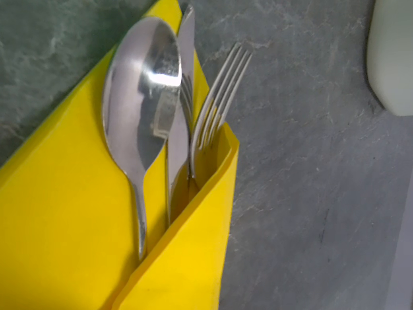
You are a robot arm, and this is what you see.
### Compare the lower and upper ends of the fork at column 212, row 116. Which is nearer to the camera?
The lower end

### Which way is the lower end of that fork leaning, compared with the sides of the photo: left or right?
Left

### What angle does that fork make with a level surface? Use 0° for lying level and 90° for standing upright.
6 deg

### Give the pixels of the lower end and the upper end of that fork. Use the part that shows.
column 185, row 174 and column 244, row 44

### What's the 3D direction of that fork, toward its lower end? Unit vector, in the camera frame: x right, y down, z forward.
x=-0.30, y=0.72, z=-0.63

